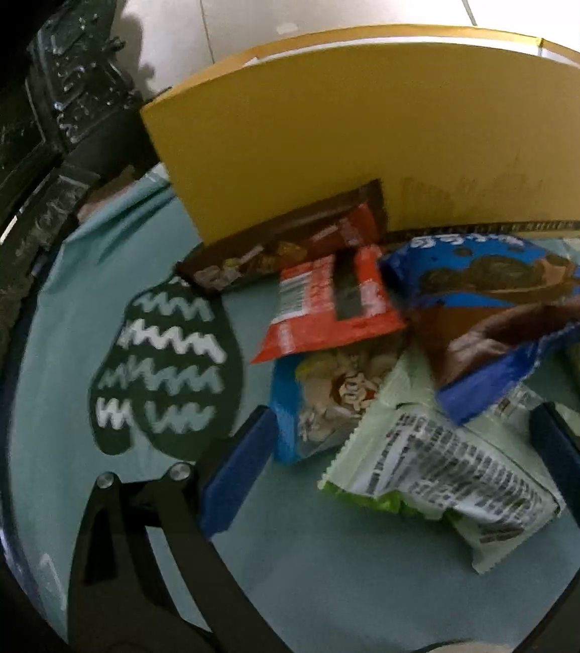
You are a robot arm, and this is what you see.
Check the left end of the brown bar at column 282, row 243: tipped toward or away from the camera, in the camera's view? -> Away.
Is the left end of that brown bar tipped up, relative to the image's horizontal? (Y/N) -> N
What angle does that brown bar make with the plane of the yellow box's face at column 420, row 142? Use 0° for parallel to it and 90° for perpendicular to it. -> 1°.
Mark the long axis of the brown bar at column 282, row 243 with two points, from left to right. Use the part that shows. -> column 181, row 284 and column 389, row 210
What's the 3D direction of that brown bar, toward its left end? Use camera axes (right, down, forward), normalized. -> [-0.87, 0.22, 0.45]
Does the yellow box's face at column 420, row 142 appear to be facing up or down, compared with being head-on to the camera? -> Down.
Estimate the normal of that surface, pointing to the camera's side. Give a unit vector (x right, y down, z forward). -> [-0.03, 0.86, -0.51]
